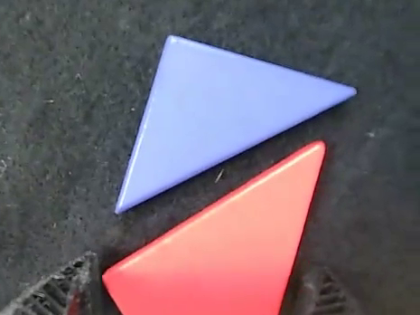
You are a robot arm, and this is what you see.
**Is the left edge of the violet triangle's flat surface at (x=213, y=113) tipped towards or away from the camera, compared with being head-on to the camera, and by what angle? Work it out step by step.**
Normal (right, down, forward): [0.02, -0.01, -1.00]
Result: Towards the camera by 1 deg.

